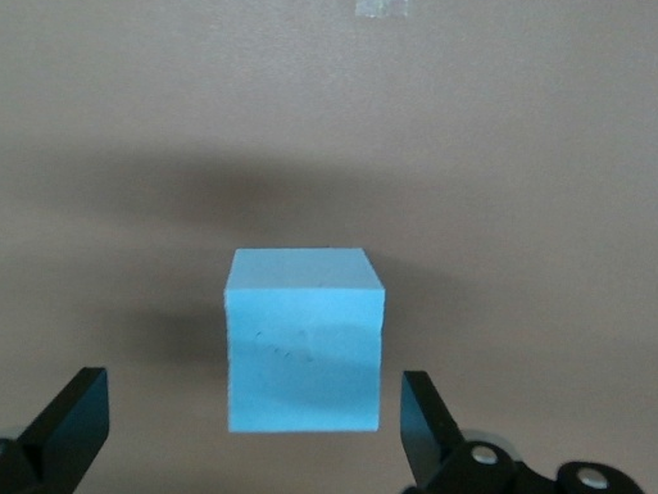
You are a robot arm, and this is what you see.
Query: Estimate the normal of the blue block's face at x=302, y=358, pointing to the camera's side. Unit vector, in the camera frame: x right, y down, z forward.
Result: (0.11, 0.27, -0.96)
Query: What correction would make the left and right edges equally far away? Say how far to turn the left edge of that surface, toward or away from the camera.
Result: Turn it 4° away from the camera
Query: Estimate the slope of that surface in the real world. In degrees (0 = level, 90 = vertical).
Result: 2°
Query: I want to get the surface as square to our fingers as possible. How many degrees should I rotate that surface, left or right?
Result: Turn it 2° left
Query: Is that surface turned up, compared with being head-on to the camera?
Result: No
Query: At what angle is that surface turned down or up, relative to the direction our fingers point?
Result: 4° down
